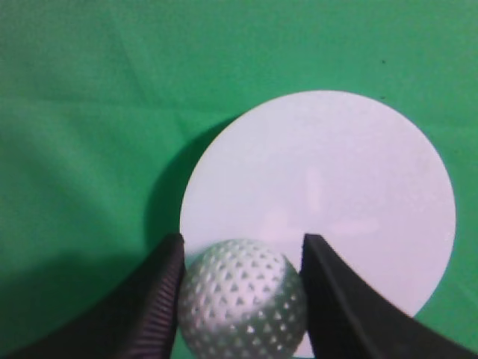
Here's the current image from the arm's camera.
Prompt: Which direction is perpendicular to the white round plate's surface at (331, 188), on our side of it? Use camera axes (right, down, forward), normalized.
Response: [-0.05, 0.17, -0.98]

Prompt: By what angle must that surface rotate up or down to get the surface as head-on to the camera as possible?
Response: turn it 11° up

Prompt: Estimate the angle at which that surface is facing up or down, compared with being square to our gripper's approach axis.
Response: 13° up

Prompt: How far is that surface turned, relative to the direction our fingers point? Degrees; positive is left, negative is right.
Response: 2

